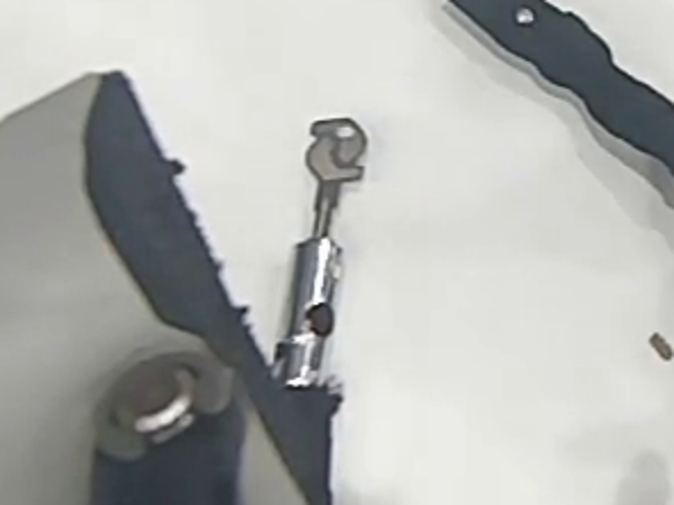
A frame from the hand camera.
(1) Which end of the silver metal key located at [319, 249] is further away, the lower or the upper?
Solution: upper
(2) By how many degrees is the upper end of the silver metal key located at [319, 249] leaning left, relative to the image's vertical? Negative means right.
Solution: -9
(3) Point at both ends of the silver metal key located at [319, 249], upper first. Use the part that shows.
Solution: [341, 117] and [297, 386]
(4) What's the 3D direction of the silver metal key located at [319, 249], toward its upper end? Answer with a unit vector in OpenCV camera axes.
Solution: (0.13, -0.92, 0.37)
